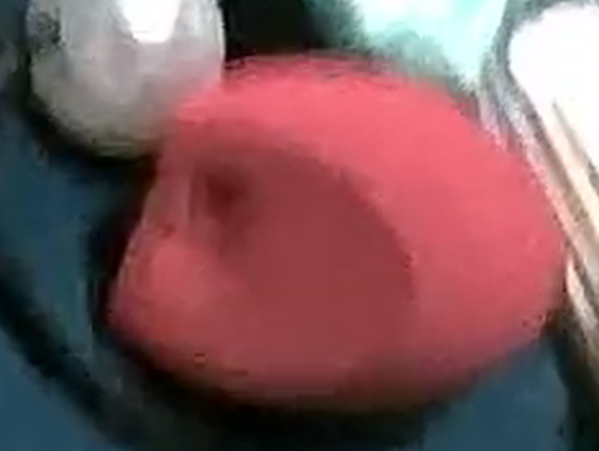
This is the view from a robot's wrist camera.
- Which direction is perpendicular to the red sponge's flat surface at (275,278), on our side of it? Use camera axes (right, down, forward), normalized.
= [-0.18, 0.26, -0.95]
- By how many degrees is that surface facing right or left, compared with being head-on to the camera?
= 12° left
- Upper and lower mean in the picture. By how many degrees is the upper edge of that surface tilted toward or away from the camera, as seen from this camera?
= 17° toward
